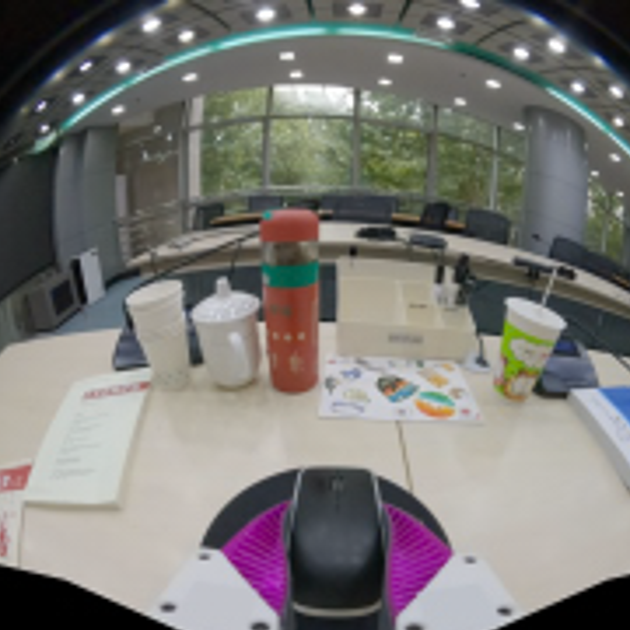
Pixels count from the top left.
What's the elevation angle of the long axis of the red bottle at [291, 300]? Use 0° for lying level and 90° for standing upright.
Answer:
87 deg.
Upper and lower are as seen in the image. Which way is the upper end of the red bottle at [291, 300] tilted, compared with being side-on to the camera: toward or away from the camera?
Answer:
Toward.
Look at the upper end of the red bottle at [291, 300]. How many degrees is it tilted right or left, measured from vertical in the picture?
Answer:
Left by 2 deg.
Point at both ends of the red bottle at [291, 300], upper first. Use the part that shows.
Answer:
[289, 211] and [295, 390]
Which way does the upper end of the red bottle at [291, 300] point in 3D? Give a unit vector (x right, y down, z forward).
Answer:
(-0.01, -0.94, -0.35)
